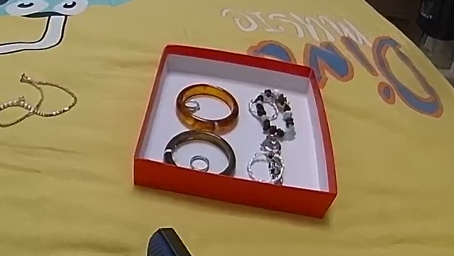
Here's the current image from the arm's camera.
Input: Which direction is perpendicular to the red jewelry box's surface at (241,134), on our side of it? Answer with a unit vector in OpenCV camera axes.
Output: (0.17, -0.73, -0.66)
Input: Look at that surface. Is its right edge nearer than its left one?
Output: Nope
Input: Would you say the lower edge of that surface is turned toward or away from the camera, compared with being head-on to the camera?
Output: Toward
